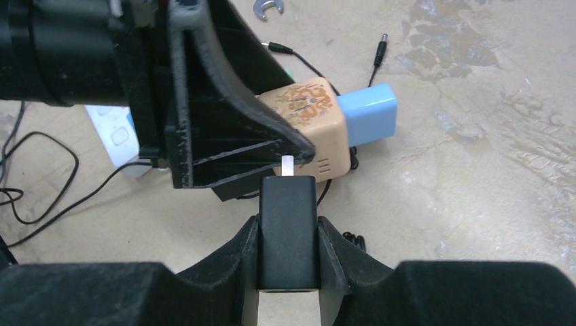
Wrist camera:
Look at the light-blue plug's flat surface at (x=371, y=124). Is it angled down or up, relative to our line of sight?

down

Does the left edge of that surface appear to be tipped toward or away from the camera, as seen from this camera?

toward

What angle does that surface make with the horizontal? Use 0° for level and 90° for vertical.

68°

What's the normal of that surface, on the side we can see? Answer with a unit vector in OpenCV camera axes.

(0.16, 0.70, -0.69)

